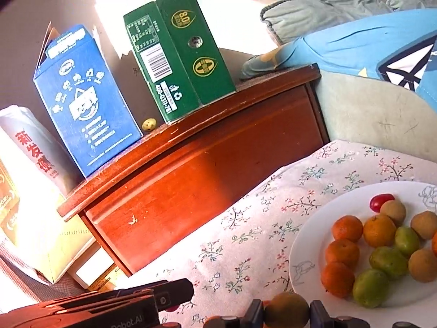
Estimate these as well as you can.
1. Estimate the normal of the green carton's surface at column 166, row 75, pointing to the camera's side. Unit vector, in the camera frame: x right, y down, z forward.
x=0.12, y=0.24, z=-0.96
